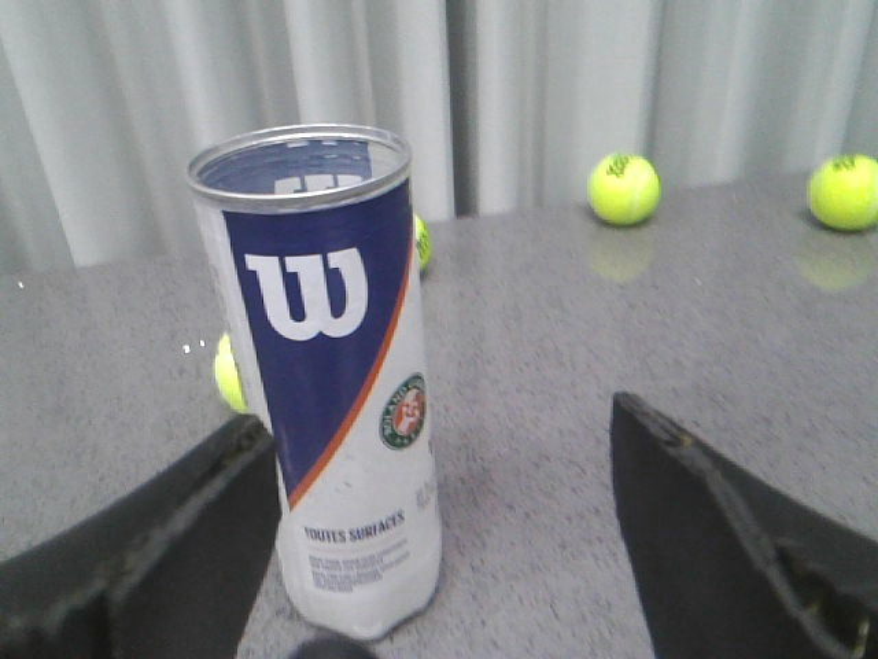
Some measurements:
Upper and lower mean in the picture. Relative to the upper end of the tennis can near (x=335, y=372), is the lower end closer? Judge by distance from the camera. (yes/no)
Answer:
no
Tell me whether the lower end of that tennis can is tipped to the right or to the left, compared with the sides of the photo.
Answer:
to the right
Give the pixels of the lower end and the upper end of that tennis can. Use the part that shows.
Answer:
(x=376, y=638) and (x=296, y=125)
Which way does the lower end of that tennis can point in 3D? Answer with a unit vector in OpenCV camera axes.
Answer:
(0.05, 0.85, 0.52)
